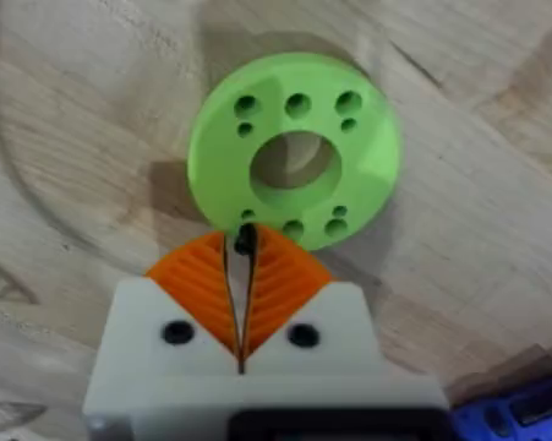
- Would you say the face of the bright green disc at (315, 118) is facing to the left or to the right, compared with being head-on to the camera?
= Right.
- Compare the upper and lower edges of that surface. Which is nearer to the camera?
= Upper.
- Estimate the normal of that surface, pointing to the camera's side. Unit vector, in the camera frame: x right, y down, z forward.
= x=0.10, y=0.55, z=-0.83
